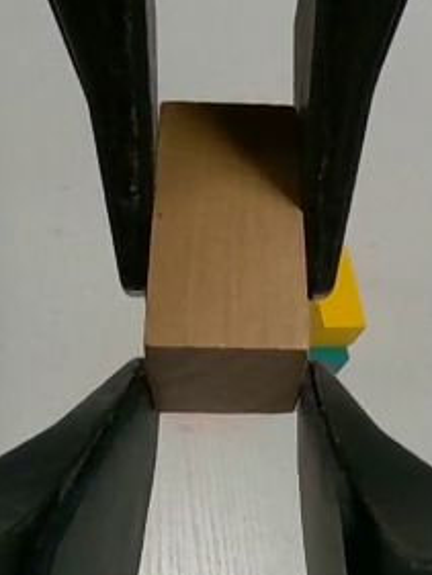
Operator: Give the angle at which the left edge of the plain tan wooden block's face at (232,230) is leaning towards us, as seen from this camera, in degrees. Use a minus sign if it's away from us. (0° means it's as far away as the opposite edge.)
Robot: 4
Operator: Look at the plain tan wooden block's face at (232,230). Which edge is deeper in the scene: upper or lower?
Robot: upper
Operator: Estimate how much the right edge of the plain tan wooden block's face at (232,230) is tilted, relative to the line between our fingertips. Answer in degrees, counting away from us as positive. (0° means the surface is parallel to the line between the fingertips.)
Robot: 4
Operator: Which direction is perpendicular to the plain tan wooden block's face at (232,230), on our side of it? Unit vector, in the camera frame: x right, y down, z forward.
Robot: [0.03, -0.49, -0.87]
